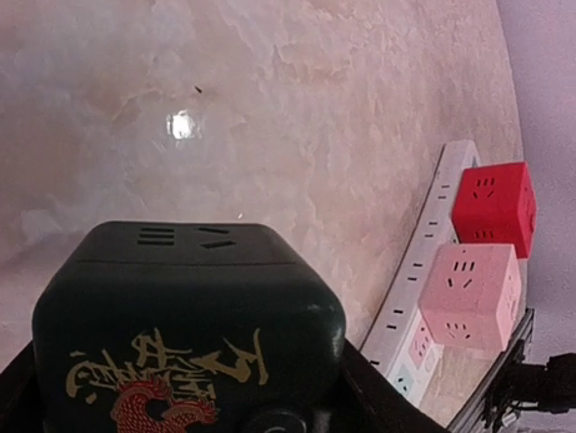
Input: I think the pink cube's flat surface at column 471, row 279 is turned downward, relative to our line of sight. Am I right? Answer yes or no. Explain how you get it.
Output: Normal (right, down, forward): (-0.49, -0.67, -0.56)
Result: no
